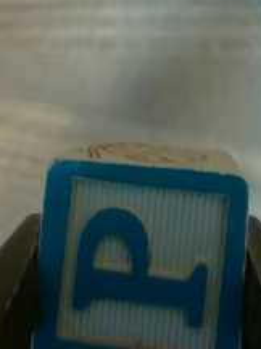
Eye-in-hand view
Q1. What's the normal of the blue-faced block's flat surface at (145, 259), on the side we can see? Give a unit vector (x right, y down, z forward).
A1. [-0.07, 0.16, -0.99]

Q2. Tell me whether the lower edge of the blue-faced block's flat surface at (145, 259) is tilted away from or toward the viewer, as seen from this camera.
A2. Away

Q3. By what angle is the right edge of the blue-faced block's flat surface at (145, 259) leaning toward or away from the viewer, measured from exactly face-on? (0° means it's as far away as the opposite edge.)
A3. Toward by 2°

